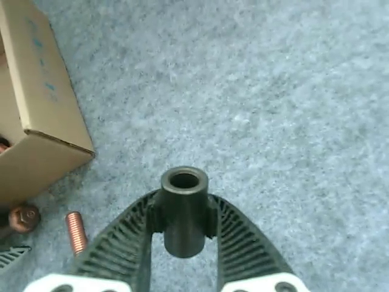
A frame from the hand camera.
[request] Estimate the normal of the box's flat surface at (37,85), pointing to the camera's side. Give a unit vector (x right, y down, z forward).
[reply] (0.85, -0.50, -0.16)
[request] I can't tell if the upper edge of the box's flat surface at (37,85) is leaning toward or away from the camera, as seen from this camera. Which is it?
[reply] Away from the camera.
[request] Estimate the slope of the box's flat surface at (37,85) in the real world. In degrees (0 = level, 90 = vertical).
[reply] 88°.
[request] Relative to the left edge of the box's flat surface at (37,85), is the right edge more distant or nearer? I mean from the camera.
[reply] More distant.
